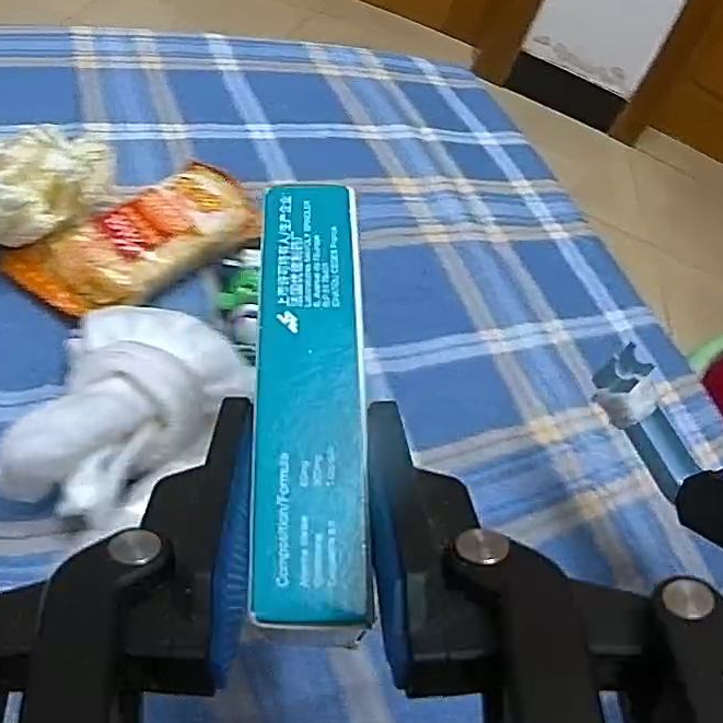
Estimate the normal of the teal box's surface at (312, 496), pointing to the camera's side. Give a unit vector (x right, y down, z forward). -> [0.02, -0.47, -0.88]
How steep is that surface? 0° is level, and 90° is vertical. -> 19 degrees
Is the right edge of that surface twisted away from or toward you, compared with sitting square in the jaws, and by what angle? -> toward by 2 degrees
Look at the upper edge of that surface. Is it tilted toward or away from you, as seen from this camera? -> away
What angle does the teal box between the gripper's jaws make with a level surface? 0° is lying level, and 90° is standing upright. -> 10 degrees
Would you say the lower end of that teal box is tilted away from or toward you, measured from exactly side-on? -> toward
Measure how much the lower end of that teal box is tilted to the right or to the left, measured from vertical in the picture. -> left by 1 degree
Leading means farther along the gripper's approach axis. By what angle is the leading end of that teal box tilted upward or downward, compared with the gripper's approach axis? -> up by 39 degrees
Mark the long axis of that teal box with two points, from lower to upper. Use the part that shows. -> (306, 638) and (314, 184)
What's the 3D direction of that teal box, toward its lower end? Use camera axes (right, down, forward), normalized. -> [0.02, 0.90, -0.44]
